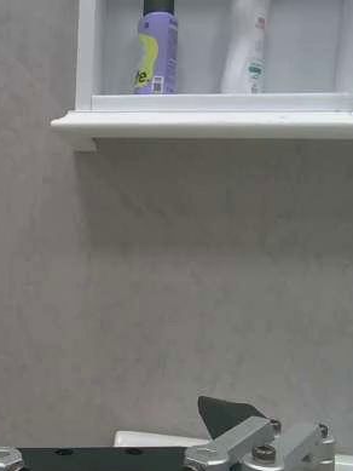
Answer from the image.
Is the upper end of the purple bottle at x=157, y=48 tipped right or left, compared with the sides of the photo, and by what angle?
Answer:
3° right
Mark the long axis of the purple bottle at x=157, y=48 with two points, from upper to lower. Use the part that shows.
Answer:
x=159, y=0 and x=155, y=93
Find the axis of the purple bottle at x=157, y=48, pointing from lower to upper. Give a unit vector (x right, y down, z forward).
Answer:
[0.04, -1.00, 0.05]
